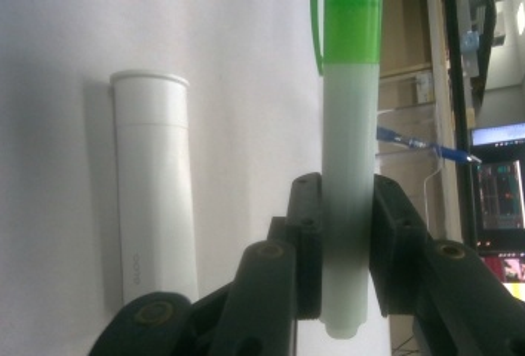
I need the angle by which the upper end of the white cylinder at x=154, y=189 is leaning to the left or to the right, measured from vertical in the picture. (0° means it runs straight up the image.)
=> 4° left.
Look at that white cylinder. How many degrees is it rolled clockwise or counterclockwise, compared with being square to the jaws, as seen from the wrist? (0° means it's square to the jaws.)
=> 4° CCW.
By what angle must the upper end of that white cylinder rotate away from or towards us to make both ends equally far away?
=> Turn it 3° away from us.
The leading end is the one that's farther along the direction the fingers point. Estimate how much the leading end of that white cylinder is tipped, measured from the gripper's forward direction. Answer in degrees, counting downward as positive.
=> -75
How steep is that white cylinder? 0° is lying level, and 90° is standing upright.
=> 3°.
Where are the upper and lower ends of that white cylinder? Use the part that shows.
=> x=146, y=71 and x=164, y=307
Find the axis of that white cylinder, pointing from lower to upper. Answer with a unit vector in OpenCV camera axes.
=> [-0.06, -1.00, -0.03]
